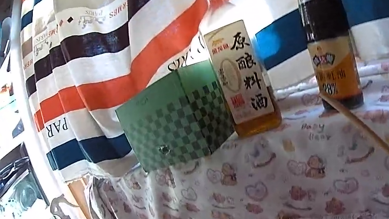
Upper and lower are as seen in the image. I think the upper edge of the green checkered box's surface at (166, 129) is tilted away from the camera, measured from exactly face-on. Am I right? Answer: nope
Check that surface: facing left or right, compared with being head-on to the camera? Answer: left
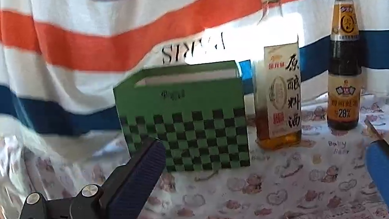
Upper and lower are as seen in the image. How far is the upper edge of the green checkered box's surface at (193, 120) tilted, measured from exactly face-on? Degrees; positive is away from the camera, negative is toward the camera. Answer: -24
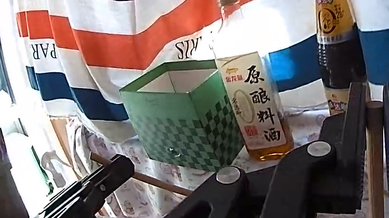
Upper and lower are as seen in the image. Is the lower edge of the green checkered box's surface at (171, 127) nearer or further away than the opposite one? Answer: further away
